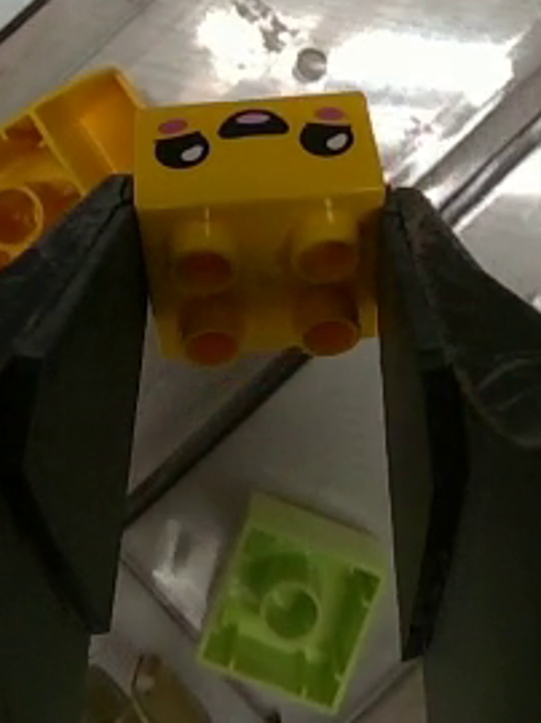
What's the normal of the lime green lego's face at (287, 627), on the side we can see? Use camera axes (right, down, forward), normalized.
(-0.02, 0.11, -0.99)
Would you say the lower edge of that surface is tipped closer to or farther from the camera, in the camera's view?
Farther from the camera.
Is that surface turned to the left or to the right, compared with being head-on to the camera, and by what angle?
0°.
